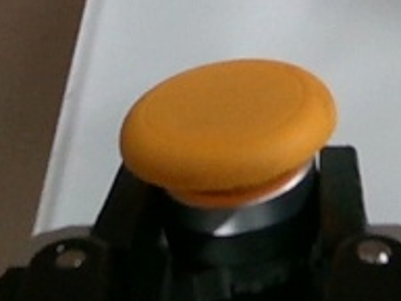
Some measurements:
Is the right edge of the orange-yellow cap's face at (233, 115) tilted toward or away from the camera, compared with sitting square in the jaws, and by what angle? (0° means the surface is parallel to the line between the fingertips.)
2 degrees toward the camera
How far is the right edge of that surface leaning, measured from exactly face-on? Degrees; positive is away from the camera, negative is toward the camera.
-8
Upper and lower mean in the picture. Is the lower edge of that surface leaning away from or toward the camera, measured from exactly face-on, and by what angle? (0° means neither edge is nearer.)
55 degrees toward the camera
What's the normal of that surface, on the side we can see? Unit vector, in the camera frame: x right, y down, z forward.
[-0.10, -0.79, -0.61]
